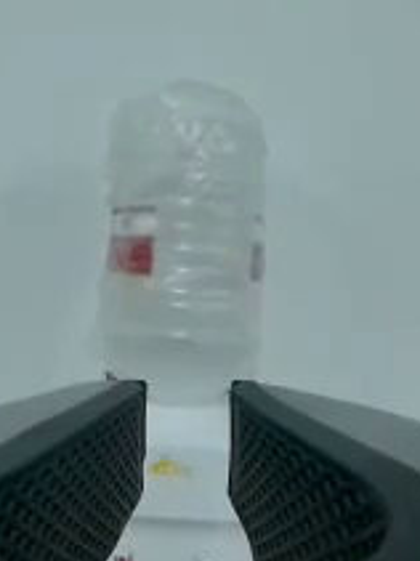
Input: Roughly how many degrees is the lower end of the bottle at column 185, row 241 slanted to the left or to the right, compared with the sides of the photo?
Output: 2° left
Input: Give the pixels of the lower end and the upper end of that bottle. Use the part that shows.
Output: column 179, row 405 and column 191, row 83
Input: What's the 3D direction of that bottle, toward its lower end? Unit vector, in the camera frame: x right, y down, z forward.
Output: [-0.04, 0.99, 0.11]
